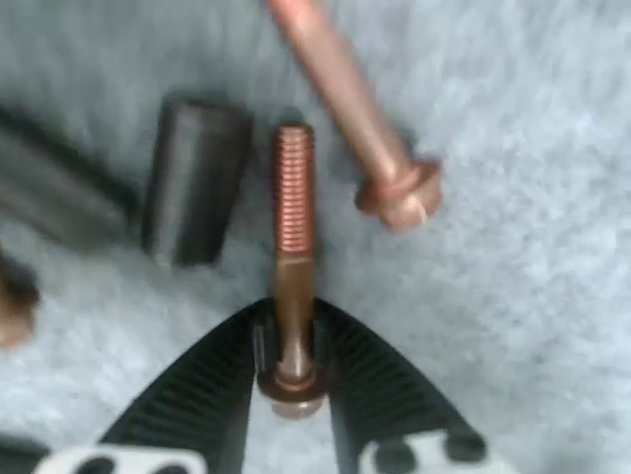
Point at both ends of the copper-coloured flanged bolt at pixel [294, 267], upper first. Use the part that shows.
[294, 123] and [294, 418]
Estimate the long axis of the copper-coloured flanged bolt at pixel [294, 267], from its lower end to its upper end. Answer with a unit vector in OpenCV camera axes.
x=0.01, y=-0.96, z=-0.28
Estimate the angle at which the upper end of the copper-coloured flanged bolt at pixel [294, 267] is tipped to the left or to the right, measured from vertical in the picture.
0 degrees
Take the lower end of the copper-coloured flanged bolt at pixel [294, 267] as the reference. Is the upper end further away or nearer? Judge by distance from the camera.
nearer
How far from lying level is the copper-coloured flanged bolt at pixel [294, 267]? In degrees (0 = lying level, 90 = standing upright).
14 degrees
